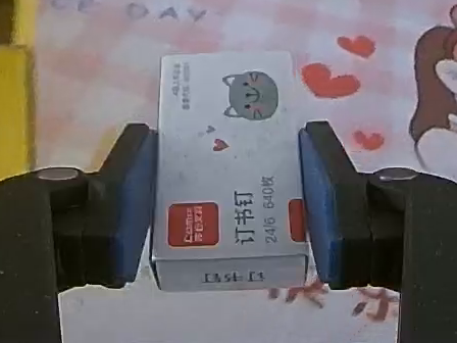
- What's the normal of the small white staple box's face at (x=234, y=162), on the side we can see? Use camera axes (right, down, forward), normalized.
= x=-0.07, y=-0.55, z=-0.83
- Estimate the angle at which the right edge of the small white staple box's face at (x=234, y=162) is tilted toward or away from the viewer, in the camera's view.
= toward the viewer by 5 degrees
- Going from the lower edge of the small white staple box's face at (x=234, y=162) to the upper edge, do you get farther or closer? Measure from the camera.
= farther
